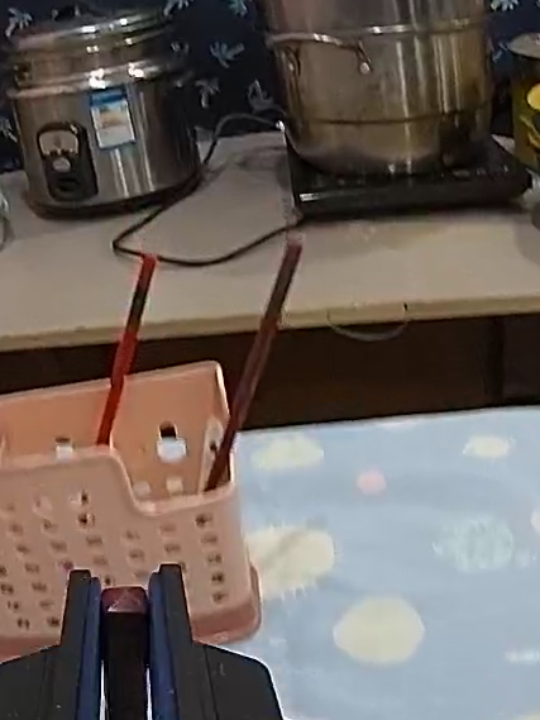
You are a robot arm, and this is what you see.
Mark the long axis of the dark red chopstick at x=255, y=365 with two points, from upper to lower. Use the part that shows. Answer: x=297, y=236 and x=210, y=494
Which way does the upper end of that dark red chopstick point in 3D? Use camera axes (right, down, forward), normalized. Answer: x=0.32, y=-0.94, z=-0.14
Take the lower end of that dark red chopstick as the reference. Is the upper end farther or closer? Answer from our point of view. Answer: Closer.
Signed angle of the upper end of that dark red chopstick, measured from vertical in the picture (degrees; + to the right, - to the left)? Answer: 19
